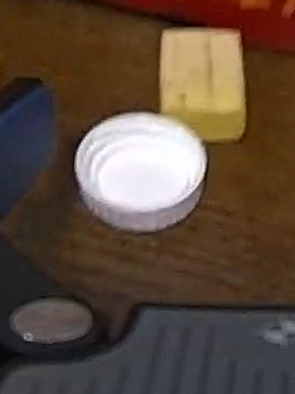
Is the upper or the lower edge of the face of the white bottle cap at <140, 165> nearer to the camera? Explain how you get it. Normal (right, down, forward): x=0.01, y=-0.50, z=-0.86
Result: lower
